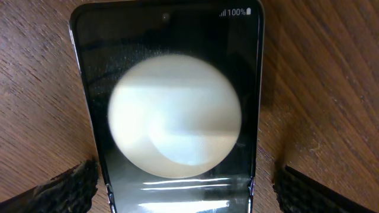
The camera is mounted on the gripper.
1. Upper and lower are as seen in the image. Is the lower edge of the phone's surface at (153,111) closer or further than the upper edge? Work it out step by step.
Normal (right, down, forward): (-0.01, 0.29, -0.96)
Result: further
